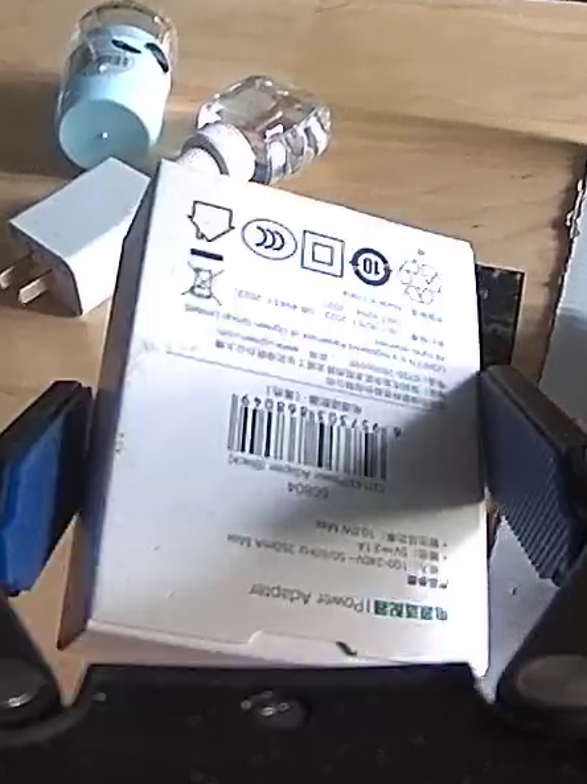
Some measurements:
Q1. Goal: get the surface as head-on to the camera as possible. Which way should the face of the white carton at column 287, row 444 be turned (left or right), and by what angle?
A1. turn it left by 18 deg

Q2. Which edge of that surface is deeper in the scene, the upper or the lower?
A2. upper

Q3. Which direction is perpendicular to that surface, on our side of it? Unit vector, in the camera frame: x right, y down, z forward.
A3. x=0.30, y=-0.44, z=-0.85

